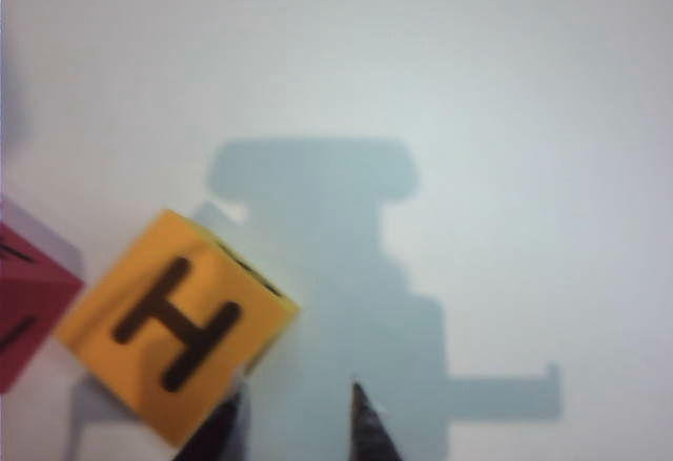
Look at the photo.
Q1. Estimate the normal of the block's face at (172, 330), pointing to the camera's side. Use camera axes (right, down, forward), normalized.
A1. x=-0.01, y=-0.14, z=-0.99

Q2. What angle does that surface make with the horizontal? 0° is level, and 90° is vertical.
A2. 1°

